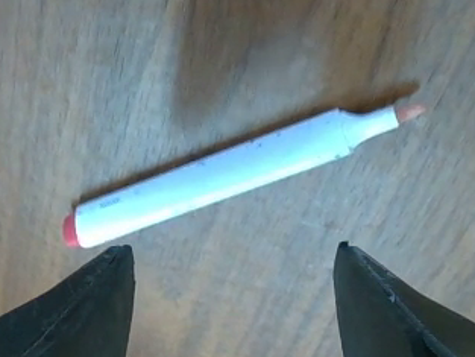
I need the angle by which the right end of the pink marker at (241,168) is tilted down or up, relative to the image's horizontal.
20° up
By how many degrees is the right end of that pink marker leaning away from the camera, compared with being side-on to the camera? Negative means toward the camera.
-20
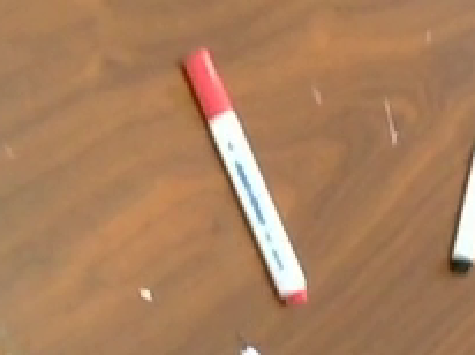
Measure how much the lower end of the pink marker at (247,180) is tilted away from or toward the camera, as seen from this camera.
0°
